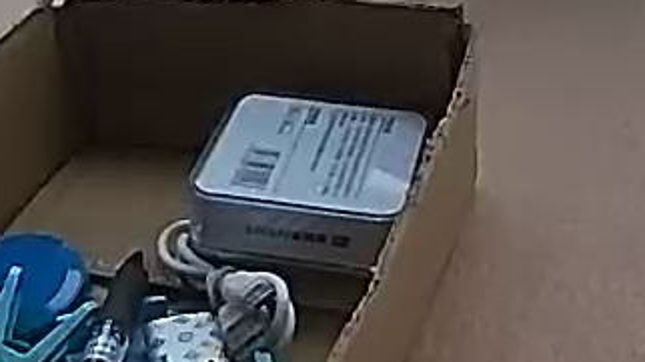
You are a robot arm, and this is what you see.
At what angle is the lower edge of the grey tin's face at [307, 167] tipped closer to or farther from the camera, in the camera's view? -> 58 deg closer to the camera.
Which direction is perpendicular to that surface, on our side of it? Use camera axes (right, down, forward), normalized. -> [0.02, -0.84, -0.54]
